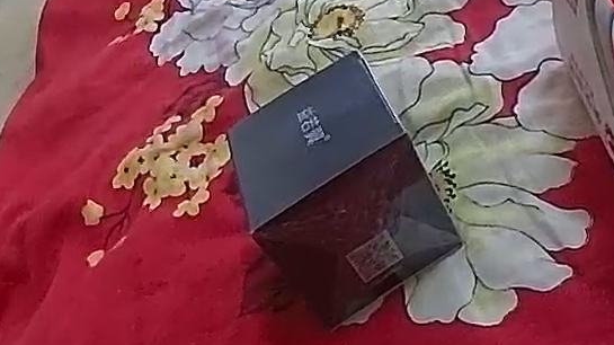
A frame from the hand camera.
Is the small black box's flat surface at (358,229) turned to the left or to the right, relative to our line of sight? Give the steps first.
Normal (right, down, forward): (0.23, 0.54, -0.81)
Result: right
